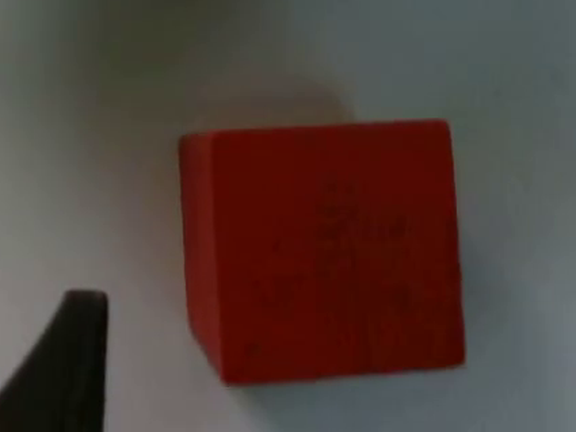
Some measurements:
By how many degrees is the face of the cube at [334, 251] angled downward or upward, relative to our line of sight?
Down by 4 deg.
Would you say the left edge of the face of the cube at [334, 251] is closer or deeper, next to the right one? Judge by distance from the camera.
Closer.
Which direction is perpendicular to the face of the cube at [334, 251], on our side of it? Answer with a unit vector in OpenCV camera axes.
[0.23, 0.03, -0.97]
